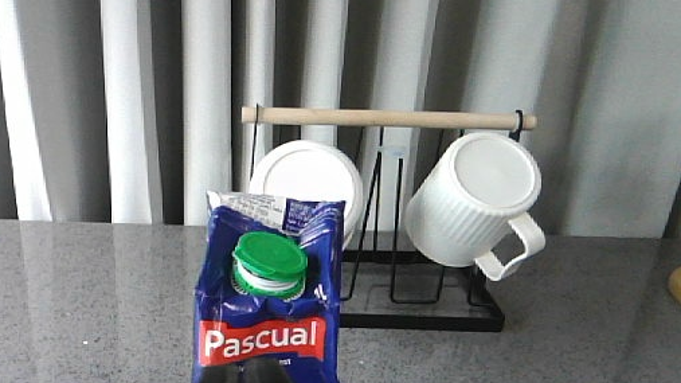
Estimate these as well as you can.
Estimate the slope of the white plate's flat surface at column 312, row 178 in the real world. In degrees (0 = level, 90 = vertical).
56 degrees
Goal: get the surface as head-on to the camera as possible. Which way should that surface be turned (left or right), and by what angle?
turn it 1 degree left
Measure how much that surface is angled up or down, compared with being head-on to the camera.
14 degrees up
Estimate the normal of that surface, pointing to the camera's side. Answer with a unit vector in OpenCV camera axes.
[0.06, -0.22, -0.97]
